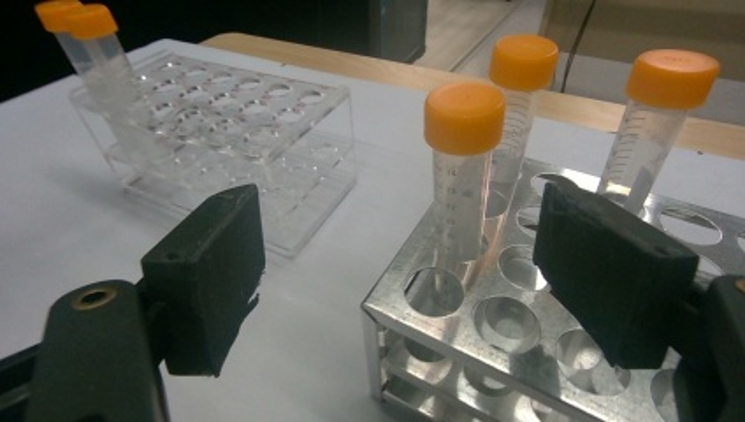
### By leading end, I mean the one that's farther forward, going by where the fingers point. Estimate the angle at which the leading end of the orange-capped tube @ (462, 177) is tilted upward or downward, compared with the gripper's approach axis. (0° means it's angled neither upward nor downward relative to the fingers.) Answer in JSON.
{"direction": "down", "degrees": 63}

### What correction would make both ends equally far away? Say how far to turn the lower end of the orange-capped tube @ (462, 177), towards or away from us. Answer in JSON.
{"turn": "towards", "degrees": 43}

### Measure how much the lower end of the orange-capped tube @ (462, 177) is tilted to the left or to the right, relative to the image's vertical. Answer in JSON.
{"direction": "left", "degrees": 2}

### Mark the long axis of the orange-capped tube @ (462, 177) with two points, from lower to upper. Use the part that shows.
(458, 267) and (465, 83)

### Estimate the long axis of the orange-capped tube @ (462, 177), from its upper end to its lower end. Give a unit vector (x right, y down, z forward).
x=0.14, y=0.70, z=0.70

